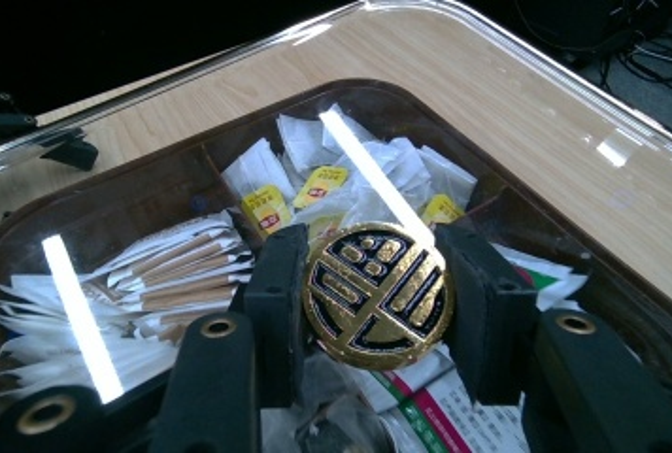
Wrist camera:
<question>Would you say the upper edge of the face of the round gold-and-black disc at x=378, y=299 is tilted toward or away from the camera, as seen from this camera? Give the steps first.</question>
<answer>Normal (right, down, forward): [-0.10, -0.55, -0.83]
Result: away</answer>
